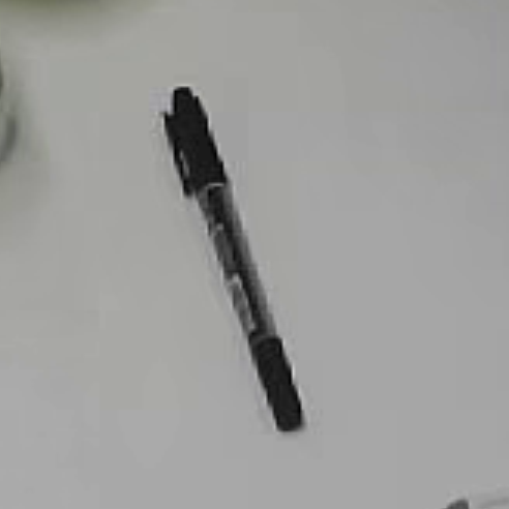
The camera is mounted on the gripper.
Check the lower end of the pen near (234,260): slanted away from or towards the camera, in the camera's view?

Towards the camera

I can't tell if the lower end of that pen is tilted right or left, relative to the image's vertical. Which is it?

Right

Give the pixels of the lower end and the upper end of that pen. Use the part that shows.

(296,429) and (172,90)

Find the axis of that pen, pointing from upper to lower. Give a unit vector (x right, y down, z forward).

[0.27, 0.71, -0.65]

